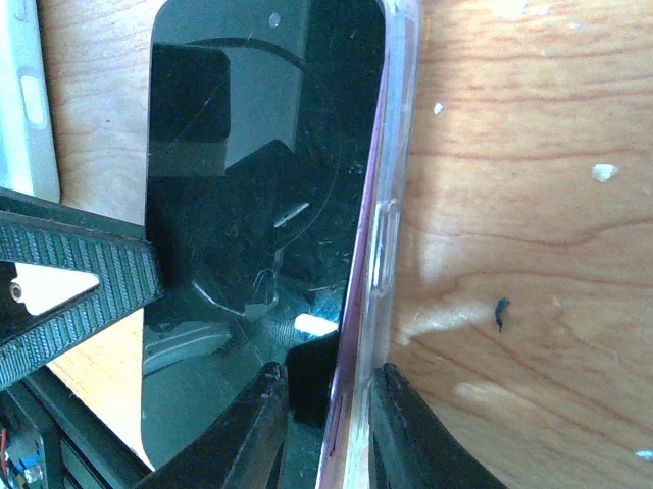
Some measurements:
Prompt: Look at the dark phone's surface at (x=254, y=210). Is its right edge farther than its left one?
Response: no

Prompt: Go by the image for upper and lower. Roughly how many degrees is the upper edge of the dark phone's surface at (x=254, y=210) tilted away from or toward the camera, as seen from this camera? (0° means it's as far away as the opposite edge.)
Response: 7 degrees toward

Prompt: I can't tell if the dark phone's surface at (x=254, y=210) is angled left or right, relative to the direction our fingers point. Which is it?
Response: left

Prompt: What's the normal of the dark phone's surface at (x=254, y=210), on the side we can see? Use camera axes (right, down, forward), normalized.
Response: (-0.53, 0.15, -0.84)

